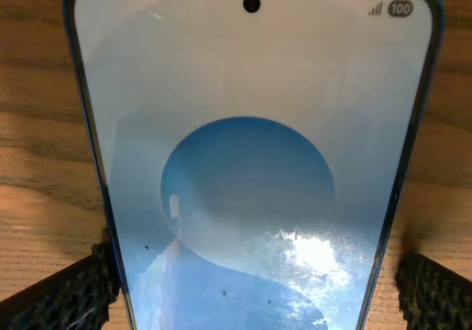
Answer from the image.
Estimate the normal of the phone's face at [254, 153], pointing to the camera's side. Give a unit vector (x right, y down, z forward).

x=-0.08, y=0.43, z=-0.90

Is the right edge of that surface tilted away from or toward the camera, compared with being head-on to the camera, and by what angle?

toward by 2 degrees

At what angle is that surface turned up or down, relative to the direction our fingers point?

up by 1 degree

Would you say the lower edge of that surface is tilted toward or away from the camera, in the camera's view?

away

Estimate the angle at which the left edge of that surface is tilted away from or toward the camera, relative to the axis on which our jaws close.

away by 1 degree

